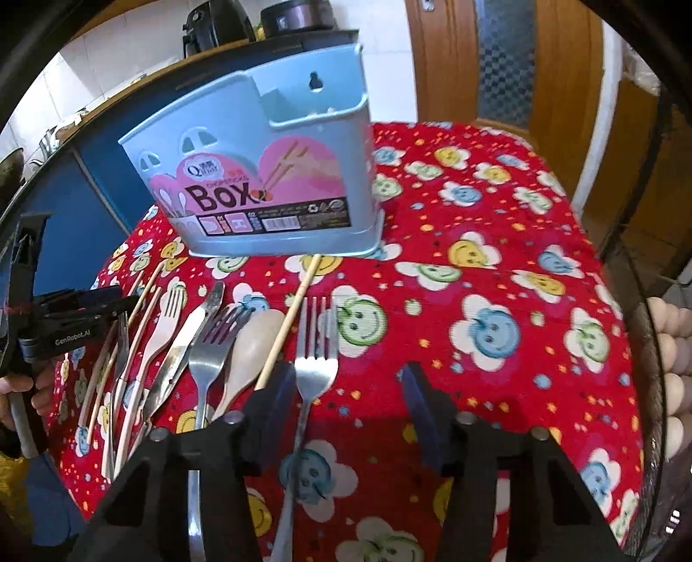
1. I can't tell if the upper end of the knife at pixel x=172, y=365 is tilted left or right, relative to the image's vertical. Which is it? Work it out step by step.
Ends: upper x=222, y=282; lower x=134, y=452
Result: right
